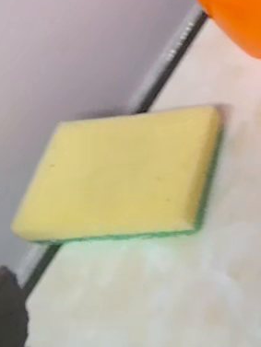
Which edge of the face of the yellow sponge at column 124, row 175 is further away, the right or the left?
left
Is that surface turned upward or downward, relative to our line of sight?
up
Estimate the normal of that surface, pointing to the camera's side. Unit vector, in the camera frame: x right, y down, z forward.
x=-0.48, y=-0.51, z=-0.71
